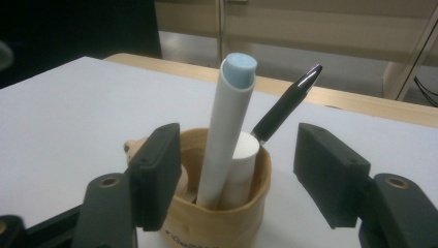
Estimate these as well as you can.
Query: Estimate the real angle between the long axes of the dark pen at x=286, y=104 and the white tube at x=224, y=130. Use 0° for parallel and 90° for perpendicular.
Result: 31 deg
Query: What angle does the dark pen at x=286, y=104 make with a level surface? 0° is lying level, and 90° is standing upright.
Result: 51 deg
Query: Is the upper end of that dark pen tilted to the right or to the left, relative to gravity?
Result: right
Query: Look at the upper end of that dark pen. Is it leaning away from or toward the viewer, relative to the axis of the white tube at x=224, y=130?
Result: away
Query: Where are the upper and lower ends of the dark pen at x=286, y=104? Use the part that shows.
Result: x=320, y=65 and x=255, y=139
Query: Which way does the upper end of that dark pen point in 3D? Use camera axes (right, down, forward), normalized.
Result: [0.58, -0.74, -0.34]
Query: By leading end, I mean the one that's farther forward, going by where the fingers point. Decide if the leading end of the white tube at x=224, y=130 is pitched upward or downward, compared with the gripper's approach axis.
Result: down
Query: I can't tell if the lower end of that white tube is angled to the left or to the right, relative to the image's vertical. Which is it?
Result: left
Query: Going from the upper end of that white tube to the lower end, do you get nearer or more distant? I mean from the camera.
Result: more distant
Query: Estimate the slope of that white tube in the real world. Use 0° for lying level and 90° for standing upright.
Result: 78 deg
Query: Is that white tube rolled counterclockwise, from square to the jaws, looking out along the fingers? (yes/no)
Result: no
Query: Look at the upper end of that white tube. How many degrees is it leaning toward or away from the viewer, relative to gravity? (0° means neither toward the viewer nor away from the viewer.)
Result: toward by 5 deg
